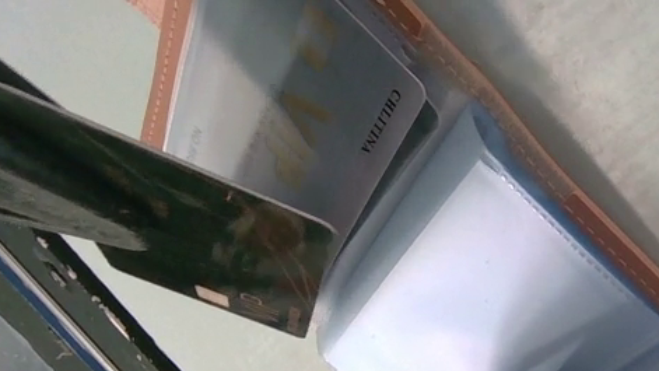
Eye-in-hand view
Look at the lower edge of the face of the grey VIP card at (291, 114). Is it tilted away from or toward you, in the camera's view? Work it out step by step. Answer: Normal (right, down, forward): (-0.67, 0.34, -0.66)
Result: away from me
